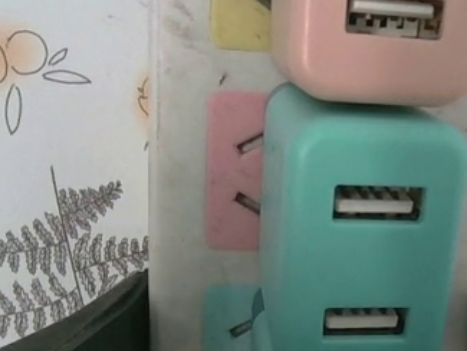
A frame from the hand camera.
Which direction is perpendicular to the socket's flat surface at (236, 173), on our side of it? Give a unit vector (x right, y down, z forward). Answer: [-0.08, 0.23, -0.97]
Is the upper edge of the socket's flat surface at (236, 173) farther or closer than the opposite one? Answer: Closer
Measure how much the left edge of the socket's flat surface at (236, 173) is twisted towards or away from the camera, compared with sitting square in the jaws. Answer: Towards by 5°
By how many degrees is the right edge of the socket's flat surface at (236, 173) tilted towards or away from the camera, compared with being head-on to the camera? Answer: Towards by 4°
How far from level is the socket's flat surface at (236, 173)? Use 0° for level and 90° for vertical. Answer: 11°
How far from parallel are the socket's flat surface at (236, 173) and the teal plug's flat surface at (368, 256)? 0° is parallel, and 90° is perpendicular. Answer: 4°
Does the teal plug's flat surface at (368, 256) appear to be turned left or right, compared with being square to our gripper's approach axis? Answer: Right
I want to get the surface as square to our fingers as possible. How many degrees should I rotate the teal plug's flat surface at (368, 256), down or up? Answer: Turn it down by 35°
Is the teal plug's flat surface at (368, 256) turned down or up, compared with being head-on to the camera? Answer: Down
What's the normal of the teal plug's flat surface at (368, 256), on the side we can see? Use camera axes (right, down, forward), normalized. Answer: [-0.02, 0.19, -0.98]
